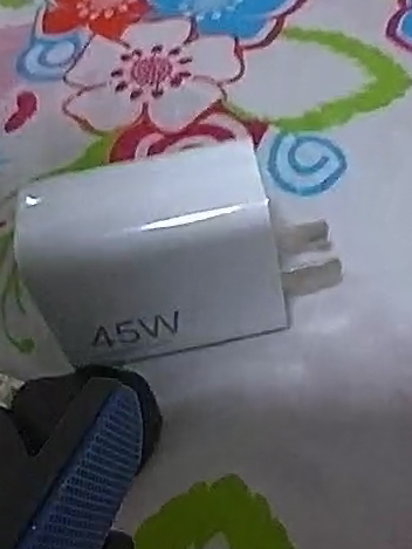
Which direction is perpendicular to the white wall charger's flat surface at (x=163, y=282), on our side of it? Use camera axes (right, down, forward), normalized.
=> [0.13, 0.75, -0.64]
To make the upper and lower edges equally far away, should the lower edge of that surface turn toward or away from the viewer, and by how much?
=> Turn it toward the viewer by 50°
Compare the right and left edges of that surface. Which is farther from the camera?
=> The right edge
